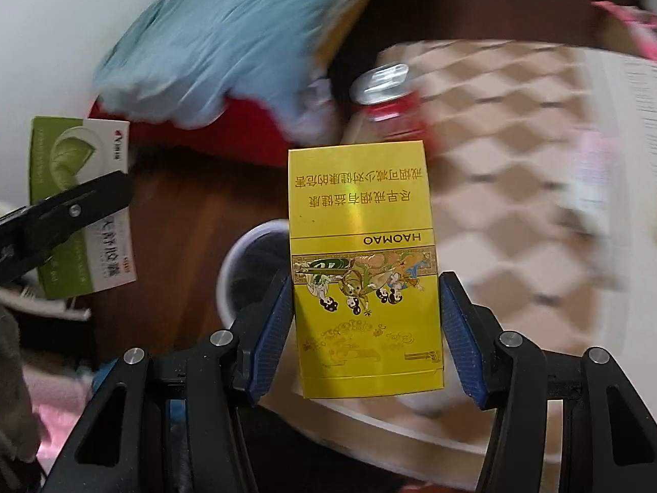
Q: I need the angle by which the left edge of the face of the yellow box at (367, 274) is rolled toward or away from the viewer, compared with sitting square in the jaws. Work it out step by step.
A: Normal (right, down, forward): x=-0.15, y=-0.05, z=-0.99
Line between the fingertips: x=0.99, y=0.01, z=-0.11
Result: 2° away from the viewer
